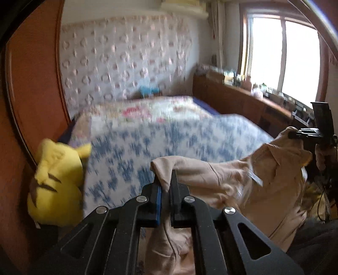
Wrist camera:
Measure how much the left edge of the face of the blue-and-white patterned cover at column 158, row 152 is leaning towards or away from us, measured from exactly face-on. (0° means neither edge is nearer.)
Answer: 0°
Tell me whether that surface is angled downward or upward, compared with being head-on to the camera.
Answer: Upward
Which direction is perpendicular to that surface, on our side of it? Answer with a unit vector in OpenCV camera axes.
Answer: (0.05, -0.83, -0.56)
